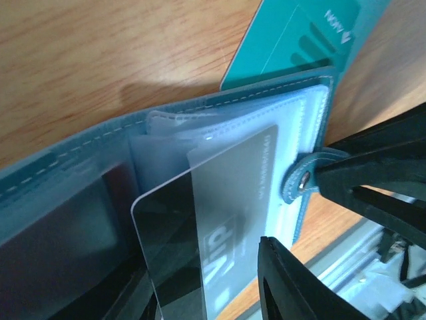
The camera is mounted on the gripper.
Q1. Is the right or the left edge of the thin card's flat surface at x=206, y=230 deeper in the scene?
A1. right

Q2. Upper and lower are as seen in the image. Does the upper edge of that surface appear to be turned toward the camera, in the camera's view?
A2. yep

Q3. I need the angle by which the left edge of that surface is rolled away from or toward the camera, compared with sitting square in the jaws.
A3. toward by 40 deg

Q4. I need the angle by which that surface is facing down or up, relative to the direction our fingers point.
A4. down by 5 deg

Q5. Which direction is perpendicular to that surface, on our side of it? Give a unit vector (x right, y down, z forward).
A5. (0.63, 0.41, -0.66)

